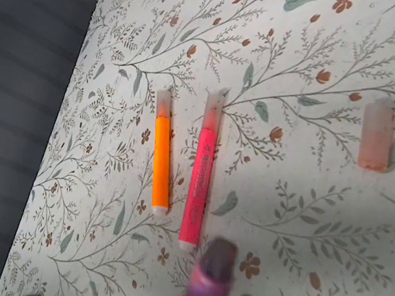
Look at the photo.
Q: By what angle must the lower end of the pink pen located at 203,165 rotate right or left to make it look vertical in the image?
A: Turn it right by 11 deg
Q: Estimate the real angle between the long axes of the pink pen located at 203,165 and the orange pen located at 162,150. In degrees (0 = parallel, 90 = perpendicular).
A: 18 deg
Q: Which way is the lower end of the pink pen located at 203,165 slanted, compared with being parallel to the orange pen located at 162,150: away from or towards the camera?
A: Away
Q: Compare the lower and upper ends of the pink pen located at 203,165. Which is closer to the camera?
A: Lower
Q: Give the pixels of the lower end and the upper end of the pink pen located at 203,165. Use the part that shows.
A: 187,246 and 218,88
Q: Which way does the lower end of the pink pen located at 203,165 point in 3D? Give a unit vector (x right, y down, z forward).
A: x=-0.22, y=0.93, z=-0.29
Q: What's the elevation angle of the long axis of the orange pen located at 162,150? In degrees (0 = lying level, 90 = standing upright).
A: 1 deg
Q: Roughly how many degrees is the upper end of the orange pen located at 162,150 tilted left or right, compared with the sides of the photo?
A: Right by 3 deg
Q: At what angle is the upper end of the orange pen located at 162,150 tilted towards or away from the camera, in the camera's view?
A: Away by 31 deg
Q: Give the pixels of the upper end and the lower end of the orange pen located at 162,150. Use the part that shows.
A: 165,89 and 159,213
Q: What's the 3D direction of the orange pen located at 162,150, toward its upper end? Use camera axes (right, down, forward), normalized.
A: x=-0.01, y=-0.86, z=0.50
